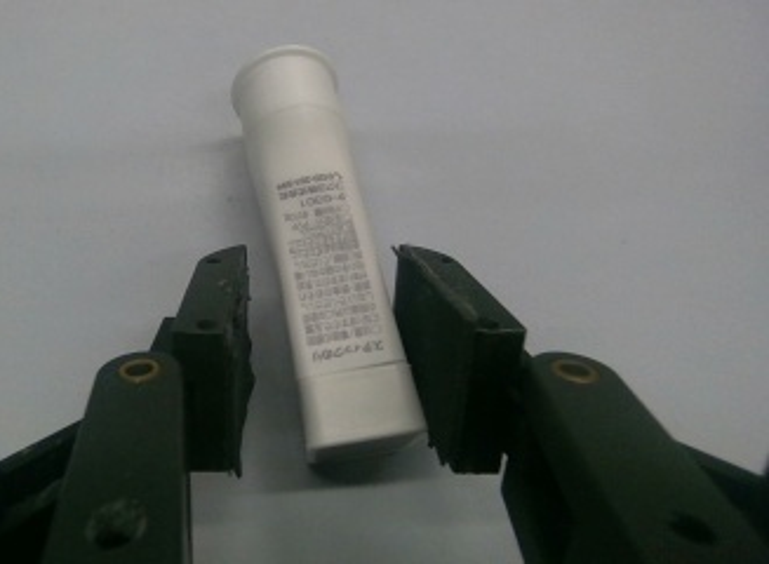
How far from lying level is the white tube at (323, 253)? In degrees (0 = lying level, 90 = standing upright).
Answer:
9°
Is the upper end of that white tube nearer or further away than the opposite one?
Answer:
further away
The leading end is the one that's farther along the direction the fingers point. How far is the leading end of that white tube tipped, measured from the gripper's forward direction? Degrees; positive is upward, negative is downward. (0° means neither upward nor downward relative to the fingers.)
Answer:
51
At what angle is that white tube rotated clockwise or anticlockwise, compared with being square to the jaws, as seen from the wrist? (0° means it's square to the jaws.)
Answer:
13° anticlockwise
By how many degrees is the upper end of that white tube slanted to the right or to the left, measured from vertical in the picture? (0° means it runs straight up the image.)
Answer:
13° to the left
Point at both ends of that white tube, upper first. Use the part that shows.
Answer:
(275, 49) and (371, 452)
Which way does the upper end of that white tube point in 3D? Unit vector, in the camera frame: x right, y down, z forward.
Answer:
[-0.25, -0.92, 0.31]
